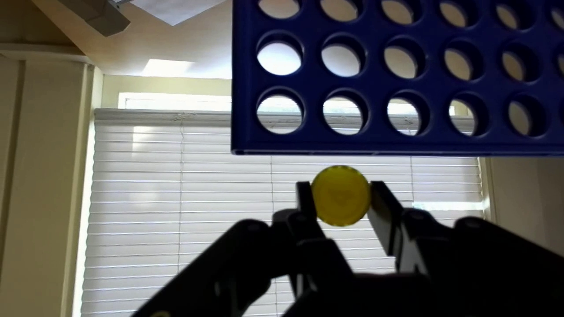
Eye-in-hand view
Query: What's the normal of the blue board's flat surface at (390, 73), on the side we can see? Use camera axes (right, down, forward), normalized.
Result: (0.12, -0.14, -0.98)
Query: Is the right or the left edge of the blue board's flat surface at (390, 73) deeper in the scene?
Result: the right edge
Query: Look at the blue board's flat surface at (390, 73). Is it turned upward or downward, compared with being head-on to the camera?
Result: upward
